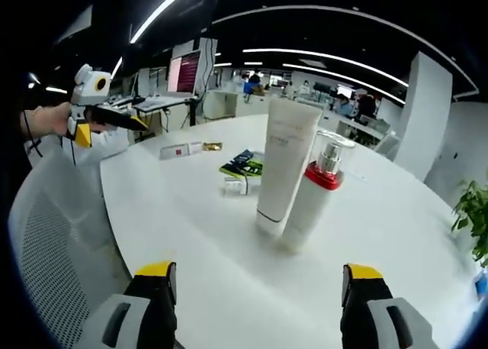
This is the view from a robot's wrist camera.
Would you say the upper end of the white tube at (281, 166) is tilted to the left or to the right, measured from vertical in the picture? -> right
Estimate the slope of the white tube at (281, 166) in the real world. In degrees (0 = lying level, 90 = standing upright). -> 88 degrees
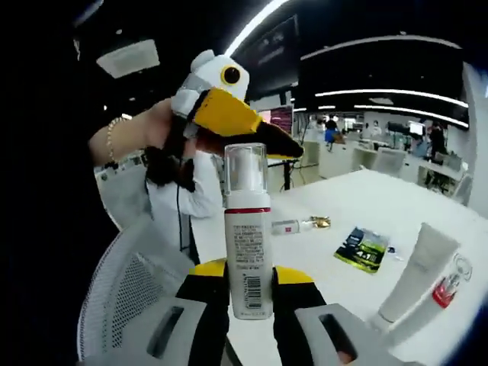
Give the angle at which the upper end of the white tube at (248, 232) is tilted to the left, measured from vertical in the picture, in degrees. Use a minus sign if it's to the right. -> 2
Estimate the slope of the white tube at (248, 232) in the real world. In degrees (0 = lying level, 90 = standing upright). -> 65 degrees
